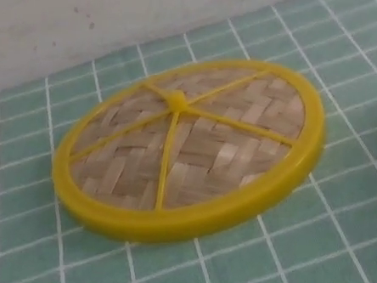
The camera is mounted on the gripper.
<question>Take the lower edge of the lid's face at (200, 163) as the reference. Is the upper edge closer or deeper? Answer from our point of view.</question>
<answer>Deeper.</answer>
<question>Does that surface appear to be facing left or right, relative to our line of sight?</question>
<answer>Left.</answer>
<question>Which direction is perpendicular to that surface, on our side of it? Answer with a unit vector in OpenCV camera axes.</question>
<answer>(-0.22, -0.74, -0.64)</answer>
